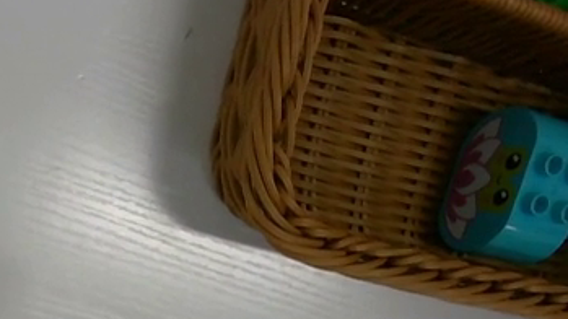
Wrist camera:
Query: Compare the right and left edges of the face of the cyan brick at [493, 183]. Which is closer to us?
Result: the right edge
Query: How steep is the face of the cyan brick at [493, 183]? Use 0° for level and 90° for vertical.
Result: 85°
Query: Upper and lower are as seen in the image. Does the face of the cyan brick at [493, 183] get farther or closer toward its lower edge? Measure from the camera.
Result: closer
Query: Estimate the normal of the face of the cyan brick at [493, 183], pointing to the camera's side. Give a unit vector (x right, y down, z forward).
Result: (-0.81, -0.26, -0.53)
